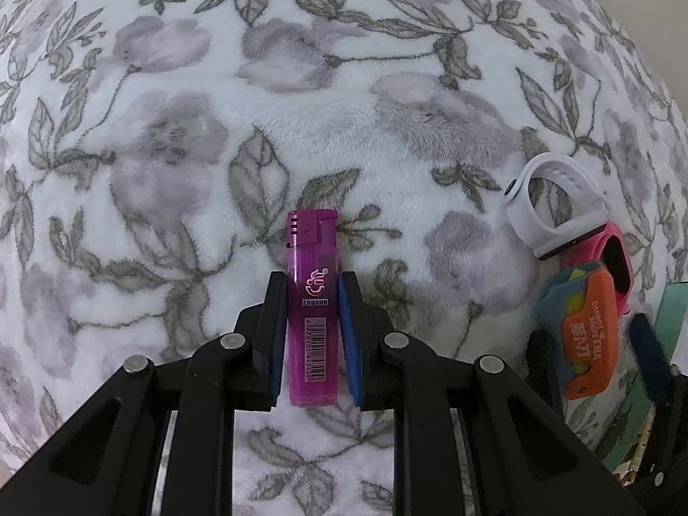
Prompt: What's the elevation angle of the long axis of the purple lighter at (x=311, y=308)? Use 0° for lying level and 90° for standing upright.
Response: 1°

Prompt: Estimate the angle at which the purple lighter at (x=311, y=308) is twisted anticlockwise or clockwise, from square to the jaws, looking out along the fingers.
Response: anticlockwise by 1°

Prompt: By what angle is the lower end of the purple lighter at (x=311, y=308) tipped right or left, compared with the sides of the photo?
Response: 0°

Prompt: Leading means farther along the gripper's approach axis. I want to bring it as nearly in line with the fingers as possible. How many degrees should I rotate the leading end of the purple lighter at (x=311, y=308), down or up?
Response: turn it down by 63°

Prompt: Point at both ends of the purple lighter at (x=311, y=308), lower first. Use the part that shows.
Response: (x=312, y=406) and (x=311, y=209)

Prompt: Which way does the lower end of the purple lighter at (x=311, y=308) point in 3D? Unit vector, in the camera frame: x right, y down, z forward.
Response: x=0.02, y=1.00, z=-0.03

